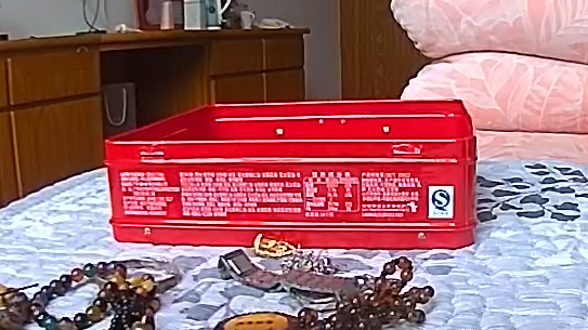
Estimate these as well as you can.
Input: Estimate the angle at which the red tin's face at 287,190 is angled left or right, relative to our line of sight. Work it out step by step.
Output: Normal (right, down, forward): x=-0.21, y=0.18, z=-0.96
Result: 13 degrees left
